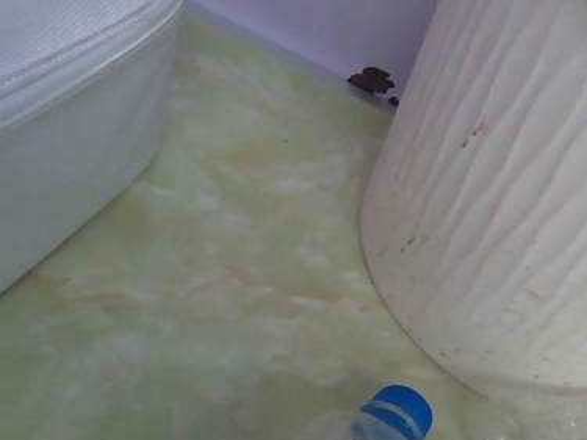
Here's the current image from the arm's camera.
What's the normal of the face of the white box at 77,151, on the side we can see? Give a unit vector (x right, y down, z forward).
(0.85, 0.51, -0.13)

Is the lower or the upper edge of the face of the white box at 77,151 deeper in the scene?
The lower edge.

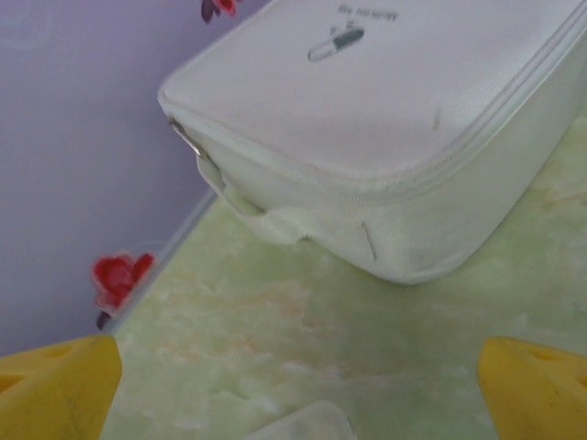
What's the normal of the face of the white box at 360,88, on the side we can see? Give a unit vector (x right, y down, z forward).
(-0.33, -0.60, -0.72)

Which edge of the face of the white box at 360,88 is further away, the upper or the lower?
The upper edge.

